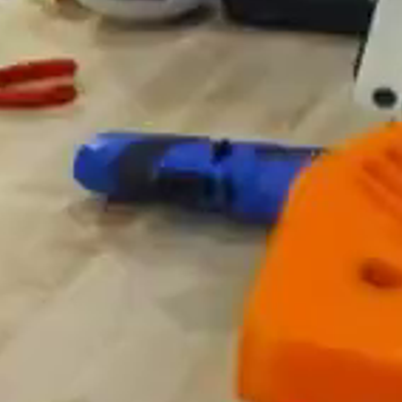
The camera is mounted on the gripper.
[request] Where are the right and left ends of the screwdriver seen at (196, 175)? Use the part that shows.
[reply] (314, 189) and (72, 160)
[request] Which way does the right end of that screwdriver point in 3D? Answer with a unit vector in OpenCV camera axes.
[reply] (0.85, 0.10, -0.51)
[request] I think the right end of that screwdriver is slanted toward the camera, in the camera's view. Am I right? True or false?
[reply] true
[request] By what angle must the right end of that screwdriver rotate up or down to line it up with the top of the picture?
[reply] turn it 7 degrees up
